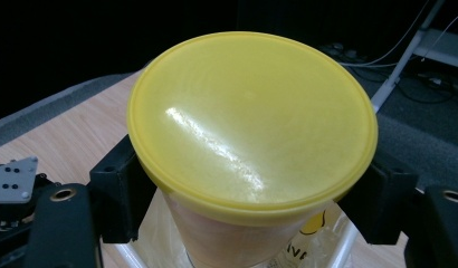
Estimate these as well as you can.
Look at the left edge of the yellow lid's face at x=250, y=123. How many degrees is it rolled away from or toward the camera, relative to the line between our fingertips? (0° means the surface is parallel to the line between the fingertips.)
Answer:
Toward by 1°.
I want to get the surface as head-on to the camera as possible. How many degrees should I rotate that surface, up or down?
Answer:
Turn it down by 38°.
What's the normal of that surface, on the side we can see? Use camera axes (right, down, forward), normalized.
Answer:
x=0.05, y=-0.58, z=-0.82
